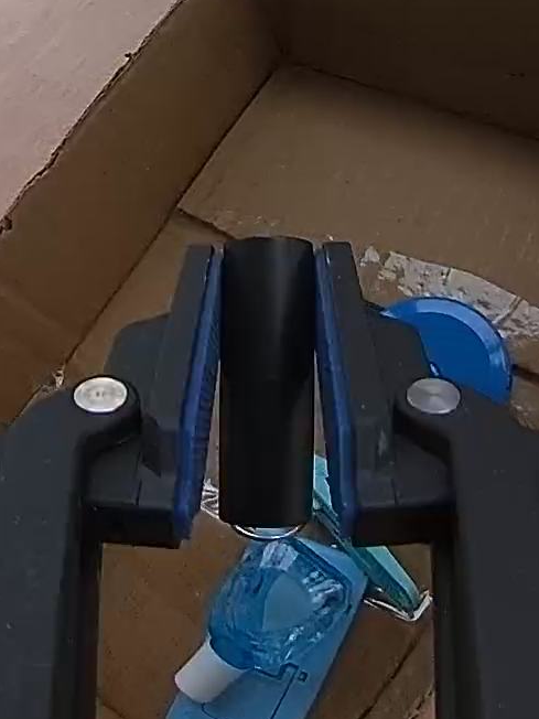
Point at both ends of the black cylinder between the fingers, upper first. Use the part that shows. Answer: 267,238 and 267,531
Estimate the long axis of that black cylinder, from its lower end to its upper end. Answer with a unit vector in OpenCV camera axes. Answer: (0.00, -0.99, -0.15)
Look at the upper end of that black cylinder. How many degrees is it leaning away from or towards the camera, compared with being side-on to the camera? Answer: towards the camera by 11°
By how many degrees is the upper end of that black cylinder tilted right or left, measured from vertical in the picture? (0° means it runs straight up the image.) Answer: 0°
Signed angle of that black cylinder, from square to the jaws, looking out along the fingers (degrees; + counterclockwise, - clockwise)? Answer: 0
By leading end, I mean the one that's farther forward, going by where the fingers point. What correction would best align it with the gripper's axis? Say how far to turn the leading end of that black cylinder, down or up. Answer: turn it down by 61°
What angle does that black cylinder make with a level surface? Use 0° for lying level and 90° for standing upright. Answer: 25°
